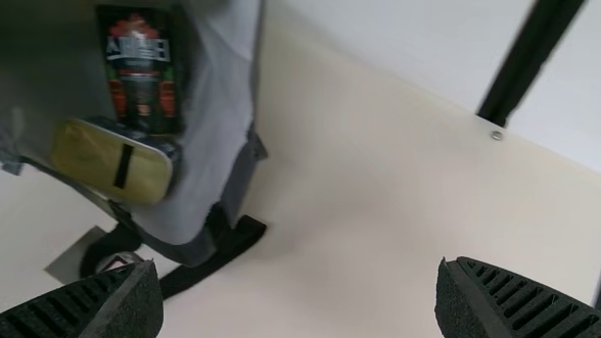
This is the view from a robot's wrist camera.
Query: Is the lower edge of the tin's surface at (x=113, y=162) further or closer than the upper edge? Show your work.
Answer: Normal (right, down, forward): x=-0.04, y=0.21, z=-0.98
Result: Further.
